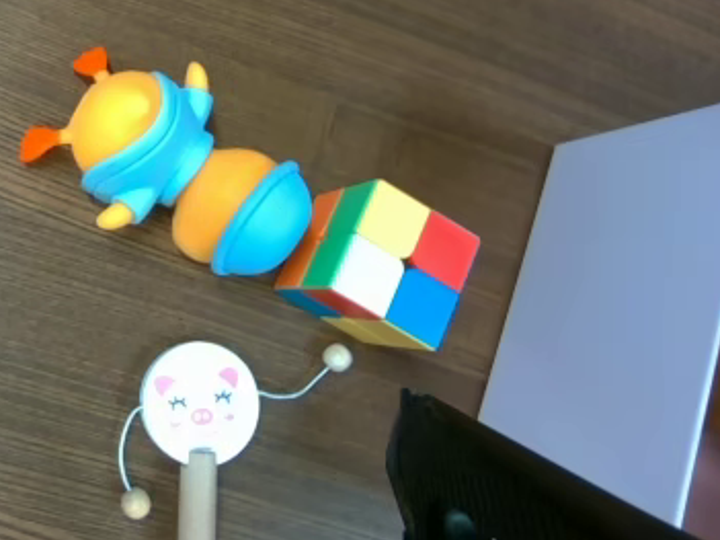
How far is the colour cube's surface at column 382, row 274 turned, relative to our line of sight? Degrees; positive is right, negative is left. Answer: 32
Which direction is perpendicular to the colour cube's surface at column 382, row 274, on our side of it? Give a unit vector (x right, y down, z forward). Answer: (0.51, -0.04, -0.86)
